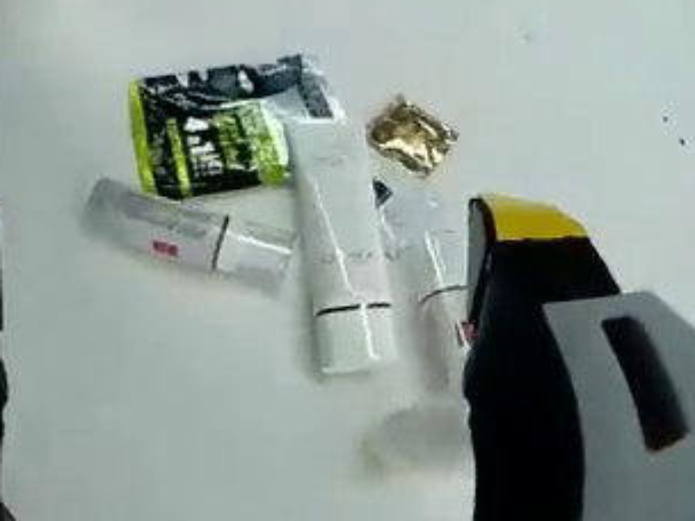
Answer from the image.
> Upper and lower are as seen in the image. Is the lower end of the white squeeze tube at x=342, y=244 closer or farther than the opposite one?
closer
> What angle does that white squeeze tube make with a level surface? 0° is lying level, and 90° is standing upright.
6°
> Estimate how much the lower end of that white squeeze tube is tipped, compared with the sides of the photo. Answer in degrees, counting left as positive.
-8
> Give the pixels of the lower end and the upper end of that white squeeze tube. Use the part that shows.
x=357, y=370 and x=323, y=116
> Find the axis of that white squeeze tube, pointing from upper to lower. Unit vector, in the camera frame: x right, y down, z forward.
[0.14, 0.88, -0.46]
